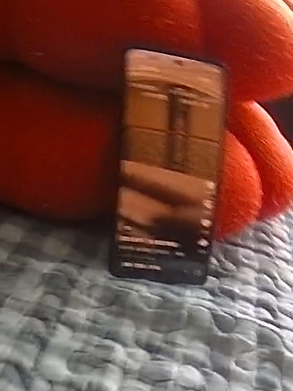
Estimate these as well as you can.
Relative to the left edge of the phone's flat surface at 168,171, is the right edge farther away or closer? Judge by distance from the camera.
farther away
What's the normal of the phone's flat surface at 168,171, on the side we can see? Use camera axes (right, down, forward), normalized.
(0.30, 0.10, -0.95)
